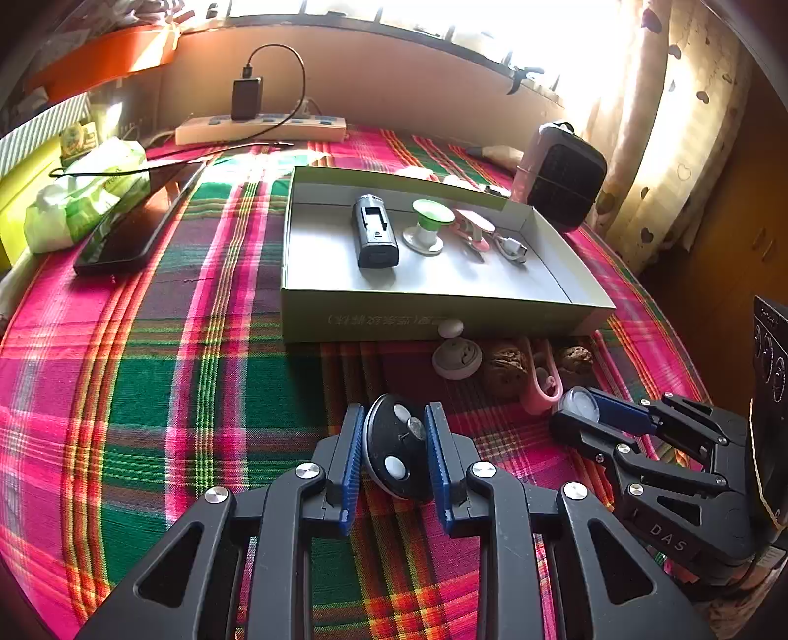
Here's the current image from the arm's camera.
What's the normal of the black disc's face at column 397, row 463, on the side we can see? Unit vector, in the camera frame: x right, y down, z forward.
(0.44, -0.46, -0.77)
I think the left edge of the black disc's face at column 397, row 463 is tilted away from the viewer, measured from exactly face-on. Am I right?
Nope.
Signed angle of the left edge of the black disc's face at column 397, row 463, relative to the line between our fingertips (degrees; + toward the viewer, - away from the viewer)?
25
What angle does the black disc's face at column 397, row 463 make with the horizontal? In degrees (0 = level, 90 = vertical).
16°.
